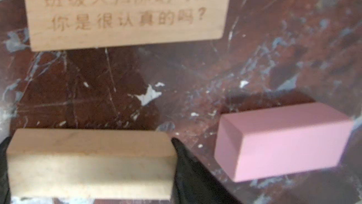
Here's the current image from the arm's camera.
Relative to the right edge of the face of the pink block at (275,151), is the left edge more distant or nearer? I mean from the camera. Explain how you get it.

Normal (right, down, forward): x=0.47, y=0.54, z=-0.70
Result: Nearer

